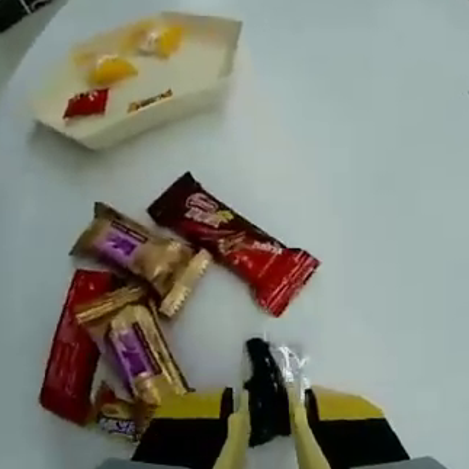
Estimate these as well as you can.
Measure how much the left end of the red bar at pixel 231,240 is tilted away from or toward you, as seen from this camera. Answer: away from me by 21°
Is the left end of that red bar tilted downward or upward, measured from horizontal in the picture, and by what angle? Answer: upward by 37°
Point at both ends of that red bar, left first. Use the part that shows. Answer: 162,188 and 300,292
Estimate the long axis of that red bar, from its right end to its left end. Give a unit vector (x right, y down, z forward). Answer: (-0.76, -0.56, 0.34)
